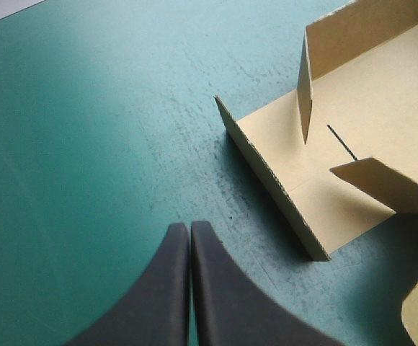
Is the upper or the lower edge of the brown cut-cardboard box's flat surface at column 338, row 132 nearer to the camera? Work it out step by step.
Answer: Normal (right, down, forward): x=-0.05, y=-0.32, z=-0.95
Result: Lower
